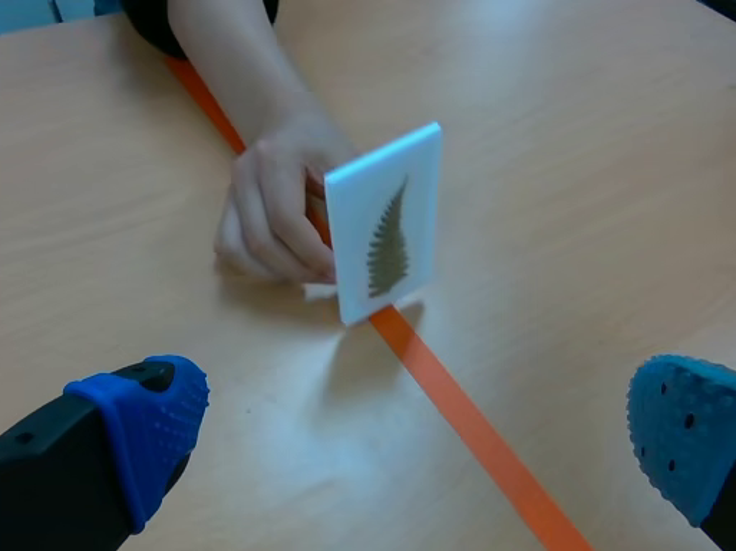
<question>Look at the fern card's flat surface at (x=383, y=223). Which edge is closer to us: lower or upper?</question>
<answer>upper</answer>
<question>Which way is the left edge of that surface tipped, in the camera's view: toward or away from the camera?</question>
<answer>toward</answer>
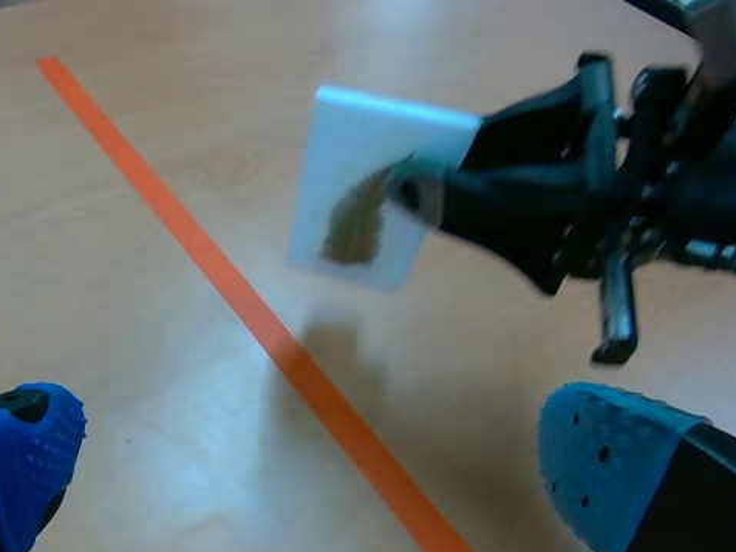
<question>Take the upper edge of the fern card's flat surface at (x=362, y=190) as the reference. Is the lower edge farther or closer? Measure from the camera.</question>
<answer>farther</answer>
